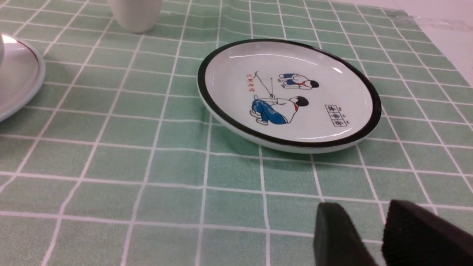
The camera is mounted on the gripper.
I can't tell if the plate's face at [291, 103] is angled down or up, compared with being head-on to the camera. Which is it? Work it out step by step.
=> Normal (right, down, forward): [0.10, -0.71, -0.69]
Result: up
